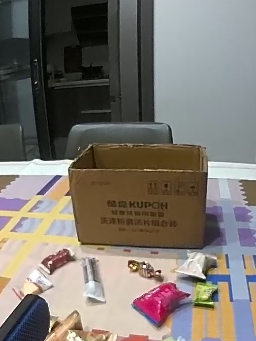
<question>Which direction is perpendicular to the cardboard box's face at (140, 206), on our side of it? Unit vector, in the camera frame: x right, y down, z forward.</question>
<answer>[-0.19, 0.38, -0.91]</answer>
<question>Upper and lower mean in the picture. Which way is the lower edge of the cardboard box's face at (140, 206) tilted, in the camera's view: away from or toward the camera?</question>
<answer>away</answer>
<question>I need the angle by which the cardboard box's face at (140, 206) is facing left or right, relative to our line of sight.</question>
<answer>10 deg left</answer>
